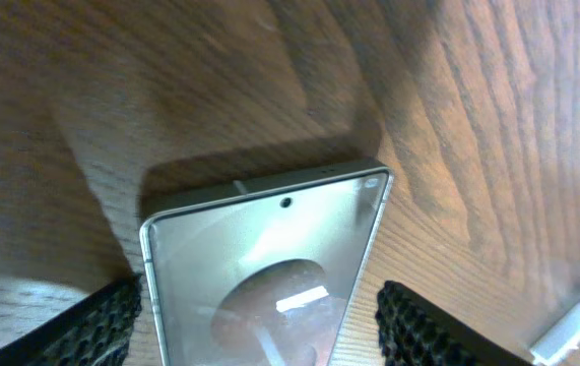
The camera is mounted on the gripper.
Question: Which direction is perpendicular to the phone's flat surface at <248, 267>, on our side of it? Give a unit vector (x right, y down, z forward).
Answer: x=0.49, y=0.50, z=-0.72

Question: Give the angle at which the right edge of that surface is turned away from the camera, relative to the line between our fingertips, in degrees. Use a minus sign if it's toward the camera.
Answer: 25

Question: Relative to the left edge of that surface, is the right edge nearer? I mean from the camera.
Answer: no

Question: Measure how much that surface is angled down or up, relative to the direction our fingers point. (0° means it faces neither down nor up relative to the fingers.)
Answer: 7 degrees down

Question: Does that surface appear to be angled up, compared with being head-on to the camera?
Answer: no

